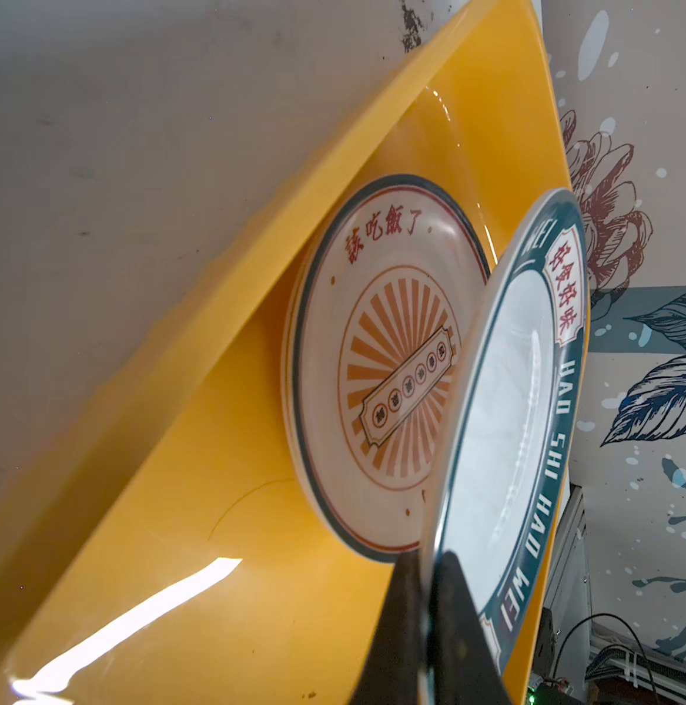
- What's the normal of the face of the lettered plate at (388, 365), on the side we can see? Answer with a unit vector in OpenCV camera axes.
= [0.70, 0.04, -0.72]
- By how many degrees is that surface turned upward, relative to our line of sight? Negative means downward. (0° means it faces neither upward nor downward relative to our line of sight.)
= -5
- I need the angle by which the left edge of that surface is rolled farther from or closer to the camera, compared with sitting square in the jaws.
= Closer by 56 degrees
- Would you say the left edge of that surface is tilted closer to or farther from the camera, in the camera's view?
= Closer
